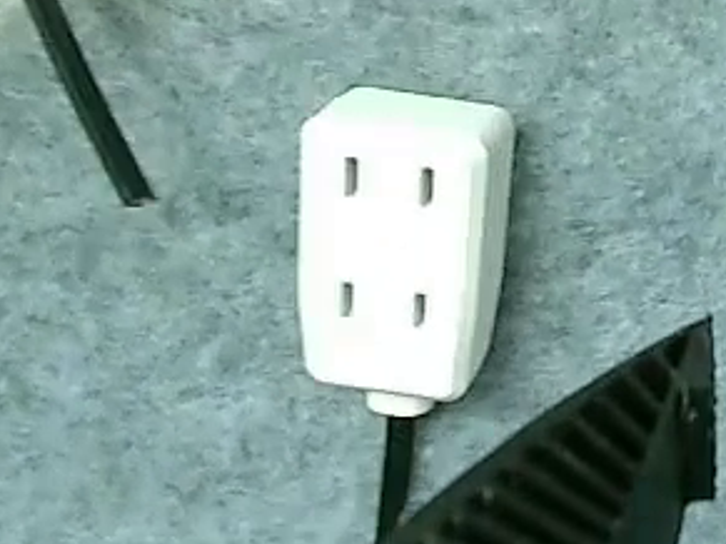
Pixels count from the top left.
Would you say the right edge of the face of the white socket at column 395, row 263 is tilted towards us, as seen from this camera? Yes.
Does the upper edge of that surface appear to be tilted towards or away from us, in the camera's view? Towards.
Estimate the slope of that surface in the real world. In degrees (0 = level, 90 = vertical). 2 degrees.
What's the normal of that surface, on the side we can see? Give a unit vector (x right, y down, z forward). (-0.35, 0.35, -0.87)
